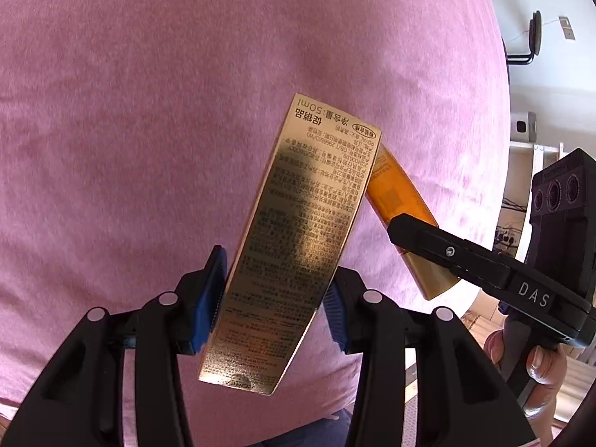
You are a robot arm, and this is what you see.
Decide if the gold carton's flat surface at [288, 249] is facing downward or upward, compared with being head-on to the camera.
Downward
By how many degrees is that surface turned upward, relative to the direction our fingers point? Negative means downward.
16
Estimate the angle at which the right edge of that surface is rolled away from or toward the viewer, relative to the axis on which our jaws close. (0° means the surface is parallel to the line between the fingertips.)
Away from the viewer by 2 degrees
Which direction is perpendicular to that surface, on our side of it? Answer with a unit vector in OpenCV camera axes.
(0.17, 0.13, -0.98)
